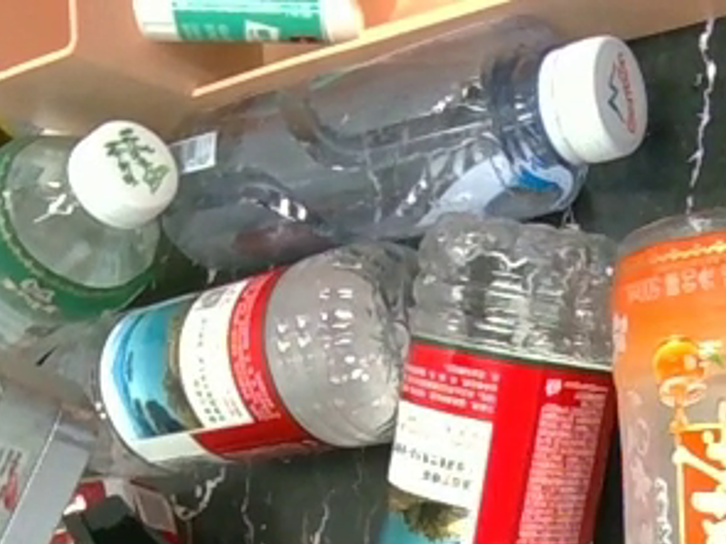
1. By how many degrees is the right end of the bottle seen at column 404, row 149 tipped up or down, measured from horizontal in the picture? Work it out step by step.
Ends: right column 644, row 89; left column 160, row 212
Result: up by 14°
